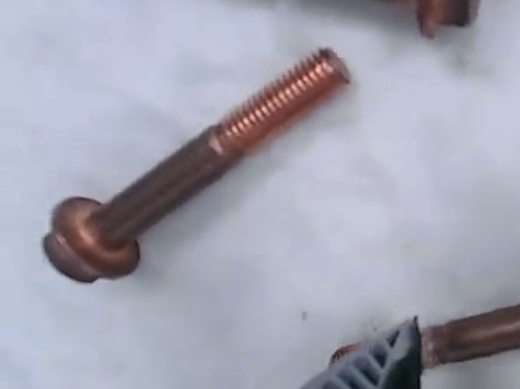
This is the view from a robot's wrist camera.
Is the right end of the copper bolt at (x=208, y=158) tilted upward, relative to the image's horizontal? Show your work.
Ends: right (x=341, y=61); left (x=57, y=269)
Result: Yes
